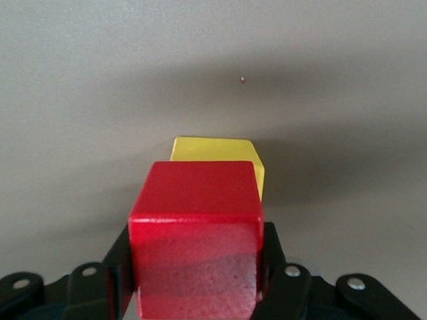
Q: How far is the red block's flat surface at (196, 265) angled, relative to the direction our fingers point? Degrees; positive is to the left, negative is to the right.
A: 0
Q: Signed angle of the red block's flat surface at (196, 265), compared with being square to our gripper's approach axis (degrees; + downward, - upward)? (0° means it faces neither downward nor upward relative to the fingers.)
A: 8
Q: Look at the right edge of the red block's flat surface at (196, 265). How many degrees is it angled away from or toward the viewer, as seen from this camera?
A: toward by 4°
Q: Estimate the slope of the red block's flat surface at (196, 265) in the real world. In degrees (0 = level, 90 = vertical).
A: 4°
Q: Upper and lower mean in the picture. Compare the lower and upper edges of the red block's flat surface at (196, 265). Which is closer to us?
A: upper
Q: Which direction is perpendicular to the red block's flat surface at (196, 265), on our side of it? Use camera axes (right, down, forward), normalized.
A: [-0.01, 0.37, -0.93]
